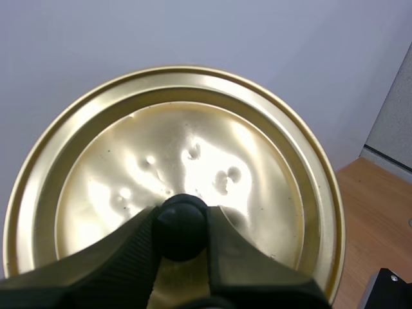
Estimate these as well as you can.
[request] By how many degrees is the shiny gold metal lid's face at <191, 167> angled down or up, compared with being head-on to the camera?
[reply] 6 deg up
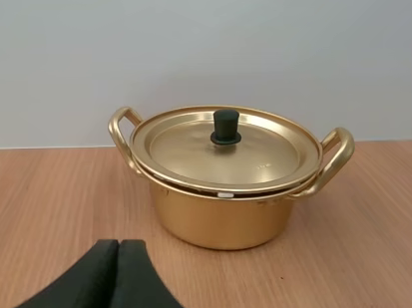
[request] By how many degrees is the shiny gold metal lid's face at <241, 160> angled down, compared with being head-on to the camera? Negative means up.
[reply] -61
